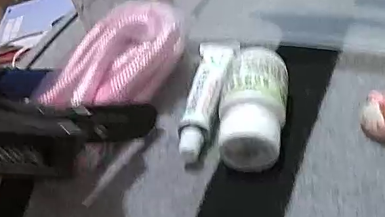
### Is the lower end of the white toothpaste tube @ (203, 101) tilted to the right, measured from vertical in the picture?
nope

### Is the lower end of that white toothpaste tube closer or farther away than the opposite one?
closer

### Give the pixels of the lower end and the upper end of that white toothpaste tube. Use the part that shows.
(186, 162) and (222, 41)

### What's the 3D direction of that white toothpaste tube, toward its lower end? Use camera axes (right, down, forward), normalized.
x=-0.21, y=0.67, z=-0.71

